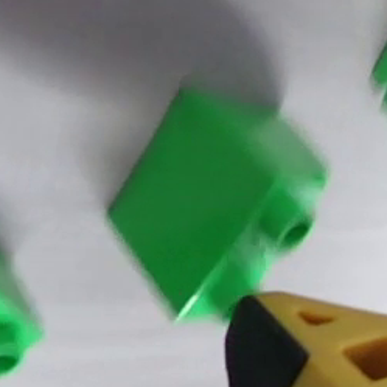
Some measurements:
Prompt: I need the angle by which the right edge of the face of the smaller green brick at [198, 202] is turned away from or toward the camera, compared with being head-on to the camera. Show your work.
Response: Normal (right, down, forward): (-0.58, -0.08, -0.81)
Result: Toward the camera by 35 deg.

